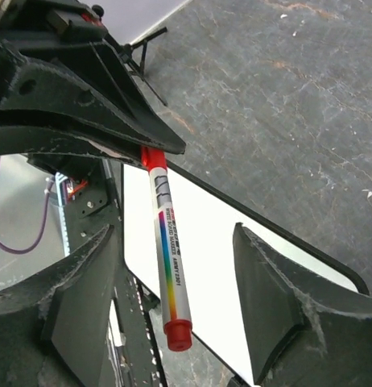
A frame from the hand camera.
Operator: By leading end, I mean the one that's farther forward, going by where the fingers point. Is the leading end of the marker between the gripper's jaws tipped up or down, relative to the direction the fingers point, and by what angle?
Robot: down by 11°
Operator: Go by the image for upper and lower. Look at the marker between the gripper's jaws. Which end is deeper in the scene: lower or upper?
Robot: upper
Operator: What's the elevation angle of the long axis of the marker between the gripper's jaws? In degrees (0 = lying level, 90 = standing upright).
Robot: 20°
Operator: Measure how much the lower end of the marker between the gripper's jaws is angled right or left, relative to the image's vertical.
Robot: right by 7°
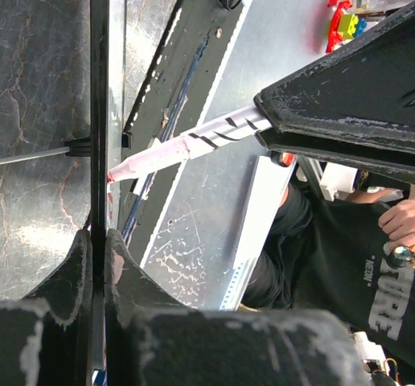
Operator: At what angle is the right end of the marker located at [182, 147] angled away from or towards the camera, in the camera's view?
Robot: towards by 1°
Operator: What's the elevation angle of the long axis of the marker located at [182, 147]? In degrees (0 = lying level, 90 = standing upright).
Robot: 45°
